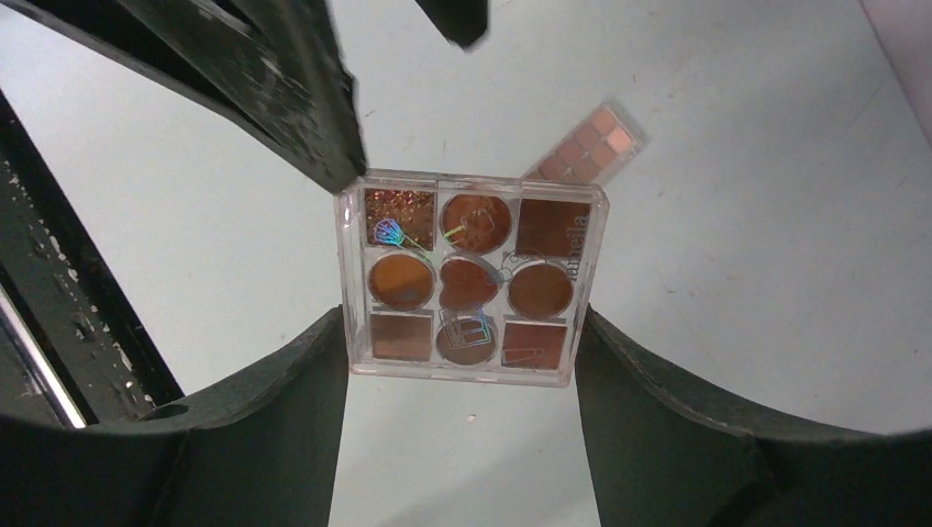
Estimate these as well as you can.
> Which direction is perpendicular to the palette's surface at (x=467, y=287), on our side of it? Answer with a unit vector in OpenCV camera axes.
x=-0.04, y=0.46, z=-0.89
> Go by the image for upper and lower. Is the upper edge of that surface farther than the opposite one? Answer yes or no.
No
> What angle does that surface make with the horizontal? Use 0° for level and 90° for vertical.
29°
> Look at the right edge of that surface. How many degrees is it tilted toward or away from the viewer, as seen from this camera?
2° toward
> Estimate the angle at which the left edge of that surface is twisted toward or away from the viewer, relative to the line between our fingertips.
2° away
